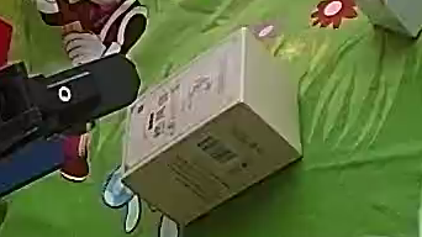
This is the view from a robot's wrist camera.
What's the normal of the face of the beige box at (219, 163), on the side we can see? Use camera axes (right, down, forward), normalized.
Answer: [-0.05, 0.74, -0.67]
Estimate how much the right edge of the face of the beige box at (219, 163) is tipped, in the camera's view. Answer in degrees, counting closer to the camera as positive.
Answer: 2
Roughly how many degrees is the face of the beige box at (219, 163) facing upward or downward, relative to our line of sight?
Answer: 51 degrees down.
